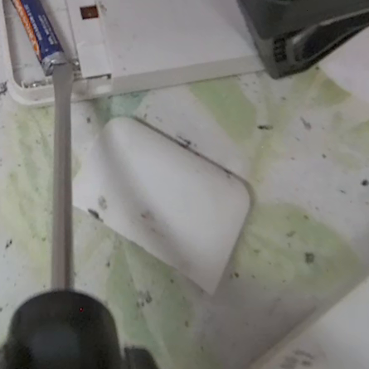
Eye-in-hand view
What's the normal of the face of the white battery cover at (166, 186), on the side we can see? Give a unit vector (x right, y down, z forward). [0.23, -0.38, -0.89]
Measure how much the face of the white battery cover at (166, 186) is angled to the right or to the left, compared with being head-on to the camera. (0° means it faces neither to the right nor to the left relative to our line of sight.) 13° right
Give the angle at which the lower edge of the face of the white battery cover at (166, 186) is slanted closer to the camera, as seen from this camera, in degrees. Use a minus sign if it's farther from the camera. 23
